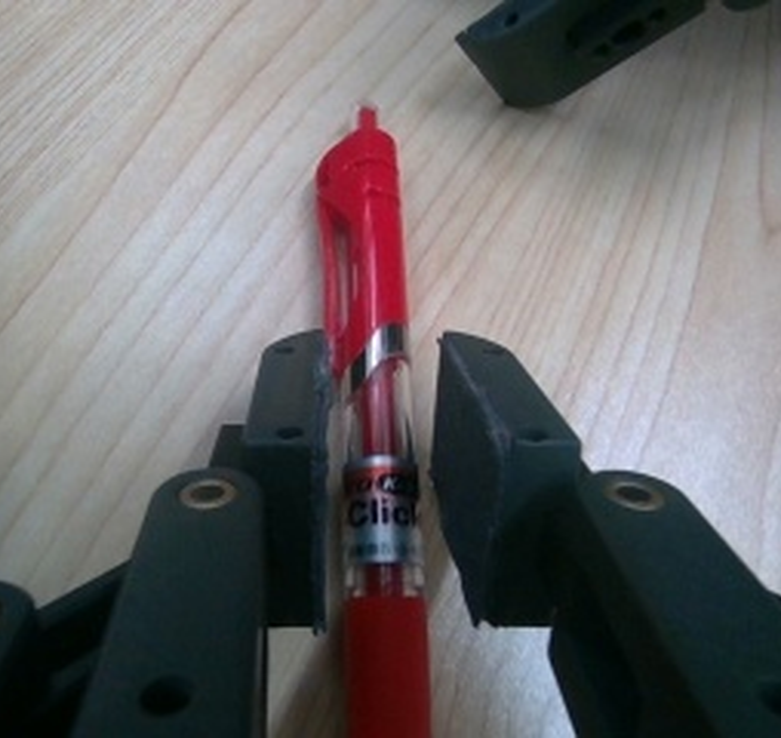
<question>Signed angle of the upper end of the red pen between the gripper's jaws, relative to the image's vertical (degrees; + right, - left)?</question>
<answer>-5</answer>
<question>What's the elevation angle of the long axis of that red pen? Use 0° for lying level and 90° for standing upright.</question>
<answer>2 degrees.</answer>
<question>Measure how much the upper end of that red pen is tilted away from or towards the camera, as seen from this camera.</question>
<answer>24 degrees away.</answer>
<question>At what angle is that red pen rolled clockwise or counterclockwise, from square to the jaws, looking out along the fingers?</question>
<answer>3 degrees counterclockwise.</answer>
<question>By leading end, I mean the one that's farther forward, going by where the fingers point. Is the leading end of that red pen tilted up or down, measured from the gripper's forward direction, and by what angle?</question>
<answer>49 degrees up.</answer>
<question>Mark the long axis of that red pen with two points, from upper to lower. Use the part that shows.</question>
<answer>(348, 110) and (399, 737)</answer>
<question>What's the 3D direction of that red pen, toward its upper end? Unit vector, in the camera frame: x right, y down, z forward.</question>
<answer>[-0.09, -0.91, 0.40]</answer>
